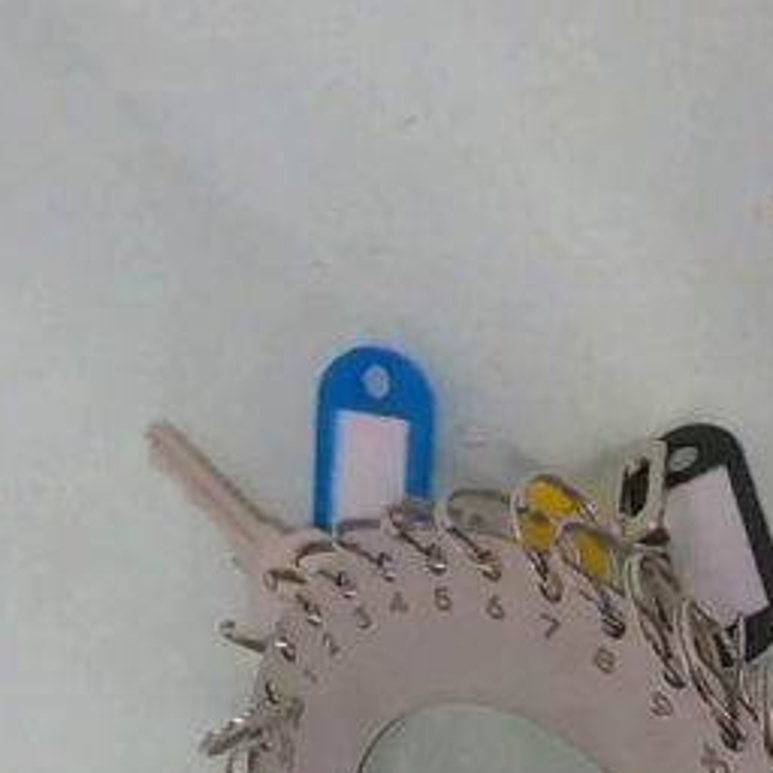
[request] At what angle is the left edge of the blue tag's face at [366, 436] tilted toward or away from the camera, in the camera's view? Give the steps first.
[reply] Normal (right, down, forward): x=-0.41, y=-0.08, z=-0.91
Result: away from the camera by 25 degrees
